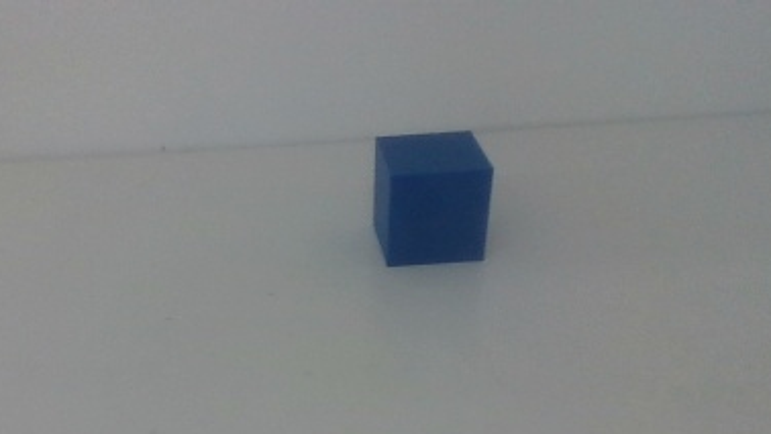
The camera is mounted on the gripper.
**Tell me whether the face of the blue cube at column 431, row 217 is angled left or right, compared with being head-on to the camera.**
Right.

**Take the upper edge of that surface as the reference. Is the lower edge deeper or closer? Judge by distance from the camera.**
Deeper.

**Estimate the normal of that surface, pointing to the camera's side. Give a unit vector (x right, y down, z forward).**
(0.14, 0.56, -0.81)

